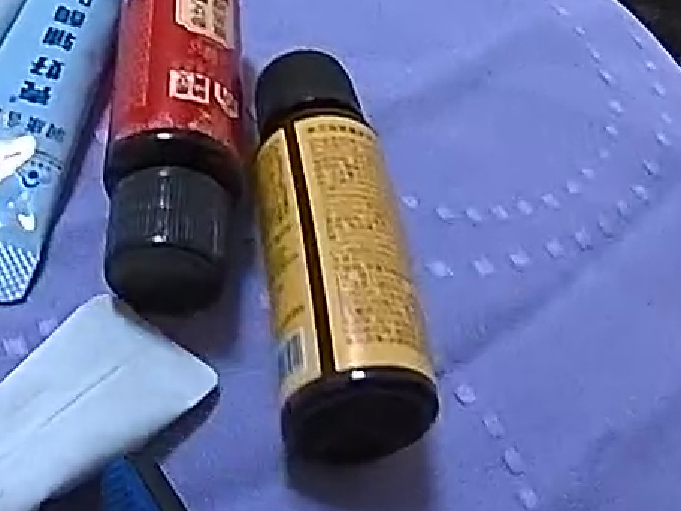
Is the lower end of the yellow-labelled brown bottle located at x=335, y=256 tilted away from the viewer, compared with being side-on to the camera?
no
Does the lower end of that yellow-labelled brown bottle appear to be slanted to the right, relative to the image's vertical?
yes
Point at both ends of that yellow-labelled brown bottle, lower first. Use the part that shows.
x=365, y=462 and x=287, y=52
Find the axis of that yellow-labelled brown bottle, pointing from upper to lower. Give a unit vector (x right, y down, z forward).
x=0.16, y=0.78, z=-0.60
